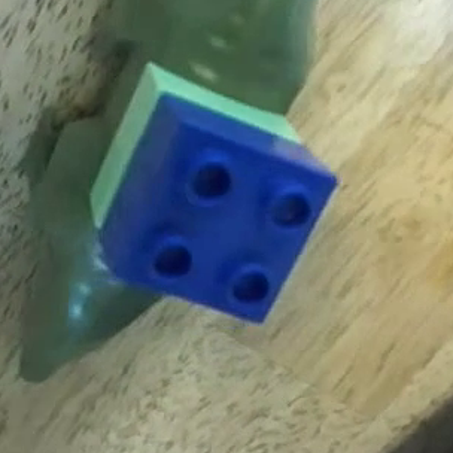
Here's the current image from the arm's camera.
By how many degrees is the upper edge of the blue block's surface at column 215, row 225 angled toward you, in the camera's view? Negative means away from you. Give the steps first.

Normal (right, down, forward): x=0.04, y=0.32, z=-0.95
Result: 19

